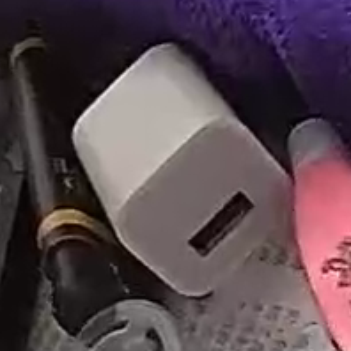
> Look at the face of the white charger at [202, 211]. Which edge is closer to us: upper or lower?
upper
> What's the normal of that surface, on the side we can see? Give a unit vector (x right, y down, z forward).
(0.31, 0.48, -0.82)
